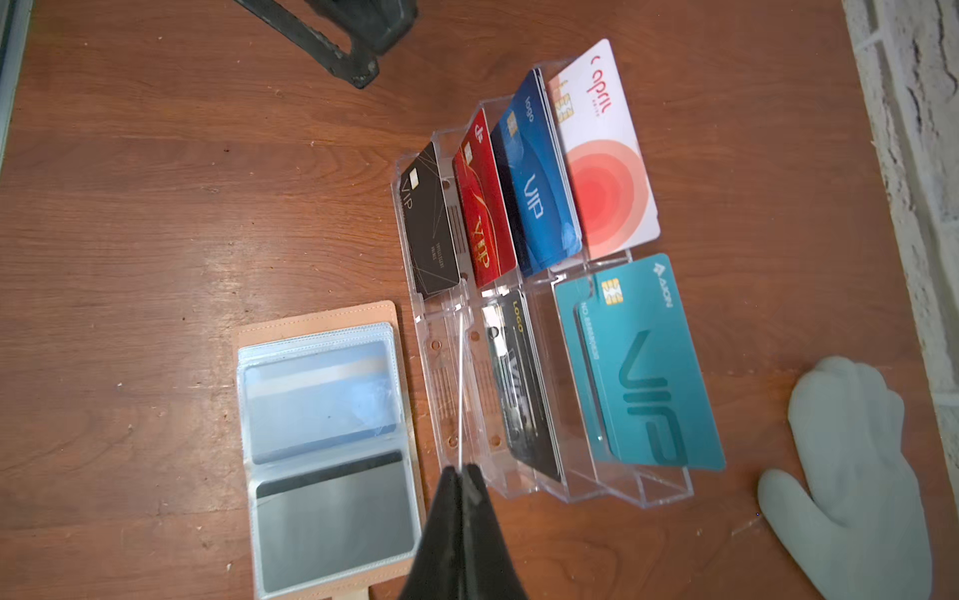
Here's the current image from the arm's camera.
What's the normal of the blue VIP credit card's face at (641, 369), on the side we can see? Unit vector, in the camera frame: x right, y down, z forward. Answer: [-0.63, 0.05, -0.78]
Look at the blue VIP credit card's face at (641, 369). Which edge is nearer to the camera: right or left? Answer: right
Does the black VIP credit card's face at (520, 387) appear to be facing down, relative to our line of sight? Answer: yes
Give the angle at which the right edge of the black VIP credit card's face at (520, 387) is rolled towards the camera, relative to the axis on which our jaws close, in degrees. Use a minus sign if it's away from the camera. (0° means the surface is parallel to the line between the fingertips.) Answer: 69
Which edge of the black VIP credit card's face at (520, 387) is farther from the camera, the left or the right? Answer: left
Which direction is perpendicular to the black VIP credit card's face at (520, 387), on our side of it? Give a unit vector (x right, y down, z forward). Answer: [-0.91, 0.15, -0.39]
